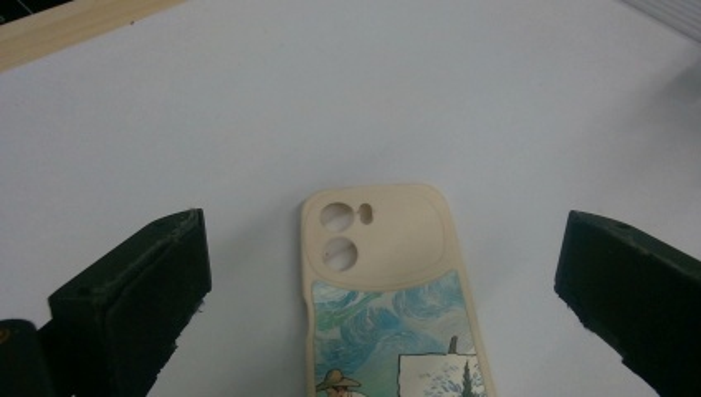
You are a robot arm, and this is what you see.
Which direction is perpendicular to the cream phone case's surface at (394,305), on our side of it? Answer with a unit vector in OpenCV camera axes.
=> x=0.04, y=-0.51, z=-0.86
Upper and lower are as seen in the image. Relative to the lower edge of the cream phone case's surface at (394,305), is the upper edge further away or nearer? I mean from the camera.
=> further away
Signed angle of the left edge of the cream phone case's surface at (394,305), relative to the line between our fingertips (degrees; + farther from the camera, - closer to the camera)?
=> -3
